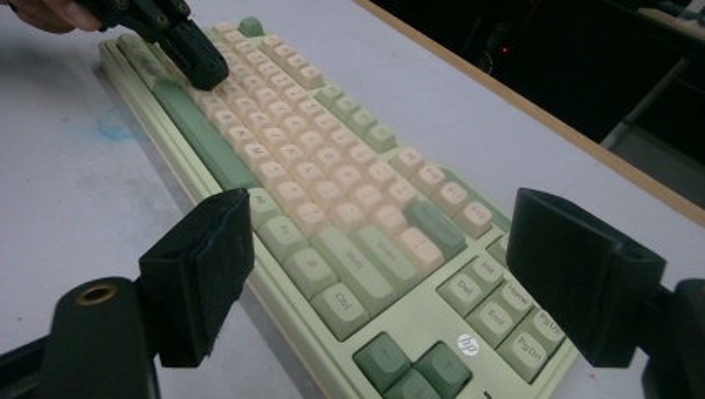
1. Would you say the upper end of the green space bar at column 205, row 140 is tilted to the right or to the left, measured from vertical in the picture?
Left.
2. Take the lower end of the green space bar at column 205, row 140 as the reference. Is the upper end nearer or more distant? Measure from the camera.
More distant.
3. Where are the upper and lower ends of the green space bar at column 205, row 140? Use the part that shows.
column 159, row 79 and column 246, row 194
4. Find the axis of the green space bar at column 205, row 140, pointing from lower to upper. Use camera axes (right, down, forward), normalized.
[-0.62, -0.65, 0.44]
